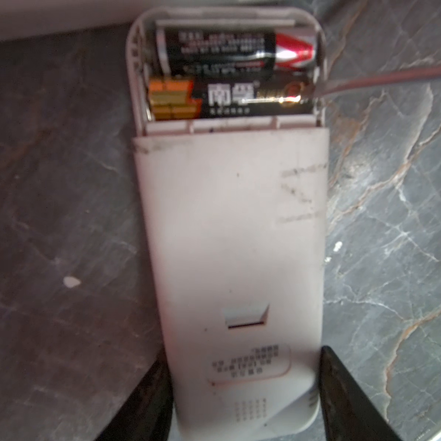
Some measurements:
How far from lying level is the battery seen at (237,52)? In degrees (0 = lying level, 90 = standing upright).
2 degrees
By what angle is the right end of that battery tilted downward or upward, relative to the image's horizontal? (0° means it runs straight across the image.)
upward by 3 degrees
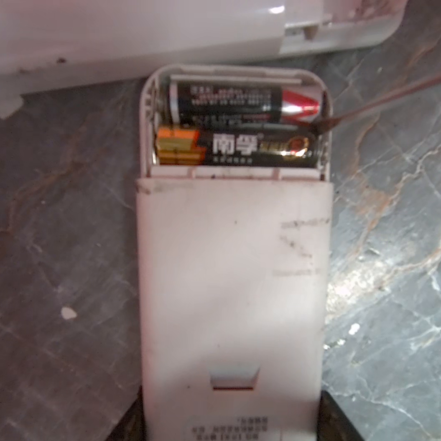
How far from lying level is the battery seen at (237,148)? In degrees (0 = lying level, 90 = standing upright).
0 degrees
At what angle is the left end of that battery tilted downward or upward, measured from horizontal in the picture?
upward by 2 degrees
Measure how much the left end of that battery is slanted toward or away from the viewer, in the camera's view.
toward the viewer by 3 degrees
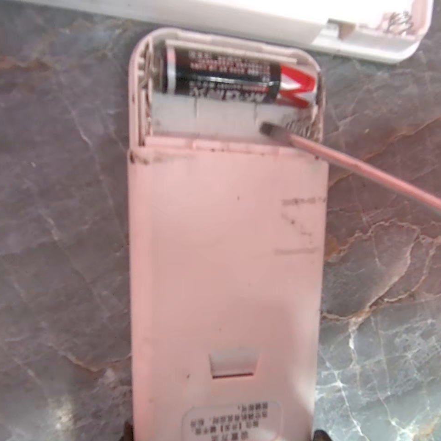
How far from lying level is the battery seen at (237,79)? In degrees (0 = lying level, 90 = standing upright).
1 degree
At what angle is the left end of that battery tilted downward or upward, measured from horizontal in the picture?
upward by 8 degrees
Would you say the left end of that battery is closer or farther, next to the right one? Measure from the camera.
closer
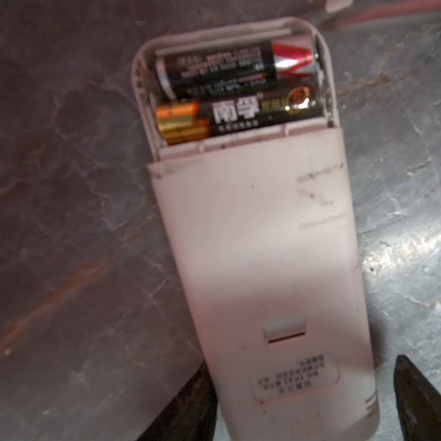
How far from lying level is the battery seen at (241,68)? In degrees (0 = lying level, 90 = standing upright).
1 degree
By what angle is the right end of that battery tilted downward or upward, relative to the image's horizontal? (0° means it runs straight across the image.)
upward by 13 degrees
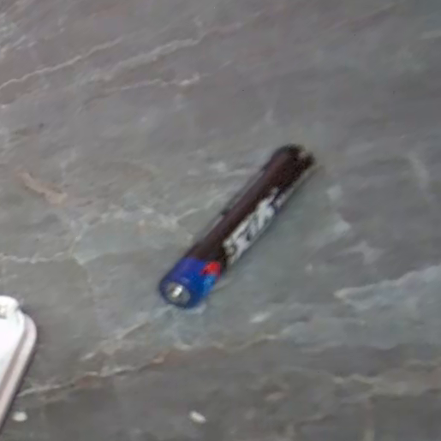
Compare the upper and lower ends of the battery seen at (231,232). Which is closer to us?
the lower end
